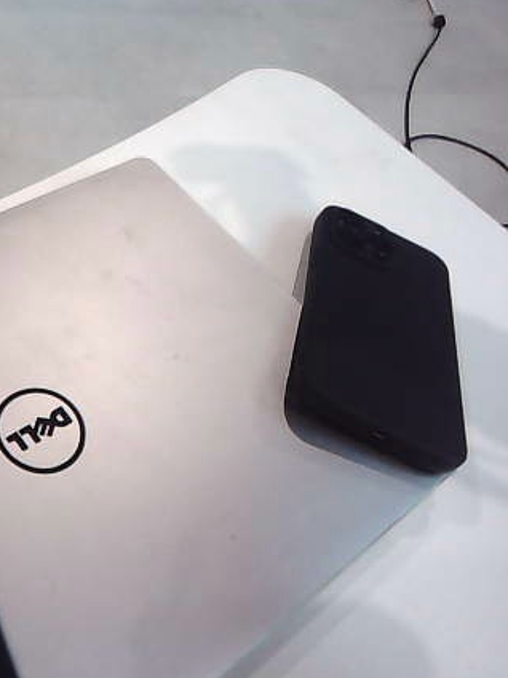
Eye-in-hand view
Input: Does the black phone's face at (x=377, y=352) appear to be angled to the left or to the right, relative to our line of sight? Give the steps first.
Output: Normal (right, down, forward): x=0.50, y=-0.62, z=-0.61
Result: To the right
